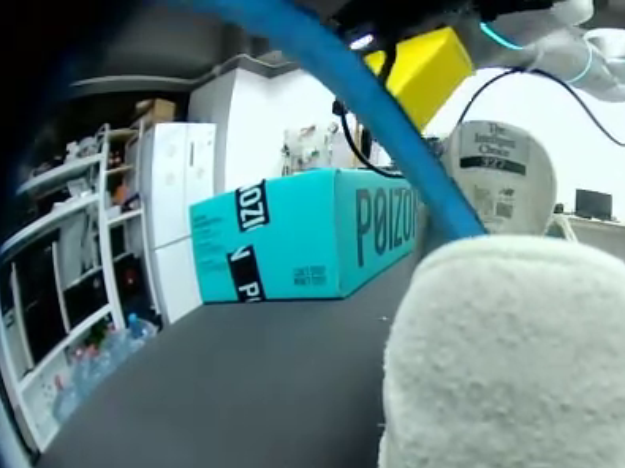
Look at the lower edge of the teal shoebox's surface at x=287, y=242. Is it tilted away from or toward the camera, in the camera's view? away
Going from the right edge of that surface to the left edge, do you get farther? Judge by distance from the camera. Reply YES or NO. YES
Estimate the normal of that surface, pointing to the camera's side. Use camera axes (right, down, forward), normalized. [-0.51, 0.15, -0.85]
